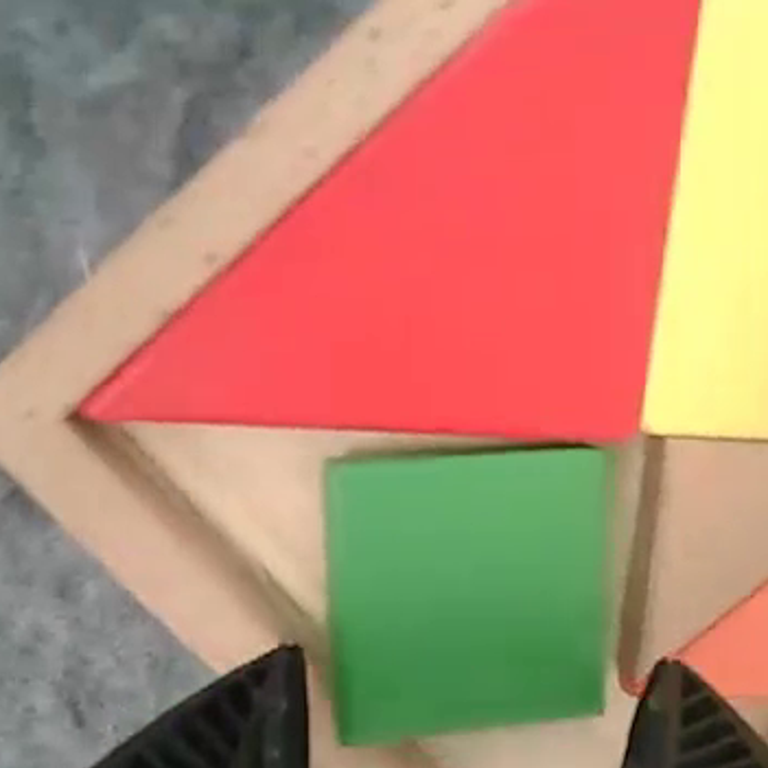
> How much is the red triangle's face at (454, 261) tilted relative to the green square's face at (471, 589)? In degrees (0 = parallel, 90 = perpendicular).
2 degrees
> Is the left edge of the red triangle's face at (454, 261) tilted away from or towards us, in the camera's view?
towards us
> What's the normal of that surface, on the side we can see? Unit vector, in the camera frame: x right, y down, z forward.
x=0.12, y=0.14, z=-0.98
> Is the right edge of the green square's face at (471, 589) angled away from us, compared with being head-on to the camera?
yes
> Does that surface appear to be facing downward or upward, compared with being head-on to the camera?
downward
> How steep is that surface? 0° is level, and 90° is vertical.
1 degree
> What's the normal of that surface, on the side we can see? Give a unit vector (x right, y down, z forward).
x=0.10, y=0.11, z=-0.99
